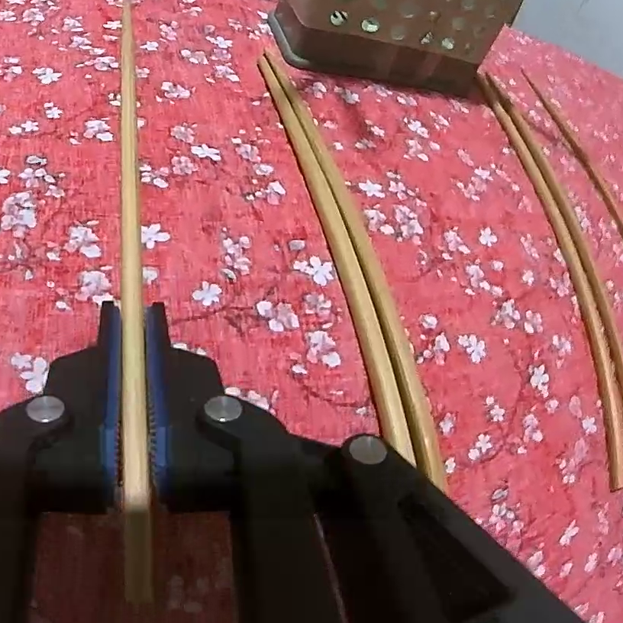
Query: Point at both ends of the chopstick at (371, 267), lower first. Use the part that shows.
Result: (436, 493) and (270, 51)
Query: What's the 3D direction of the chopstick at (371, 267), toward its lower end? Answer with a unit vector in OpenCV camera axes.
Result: x=0.27, y=0.89, z=-0.36
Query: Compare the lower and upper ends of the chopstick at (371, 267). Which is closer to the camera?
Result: The lower end.
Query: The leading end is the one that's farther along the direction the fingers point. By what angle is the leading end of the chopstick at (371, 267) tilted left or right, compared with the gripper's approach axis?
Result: 6 degrees left.
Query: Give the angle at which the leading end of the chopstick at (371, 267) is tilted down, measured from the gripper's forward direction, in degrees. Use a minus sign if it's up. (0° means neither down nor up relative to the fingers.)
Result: -36
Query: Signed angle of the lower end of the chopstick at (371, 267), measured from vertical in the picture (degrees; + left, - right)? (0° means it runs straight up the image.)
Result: -21
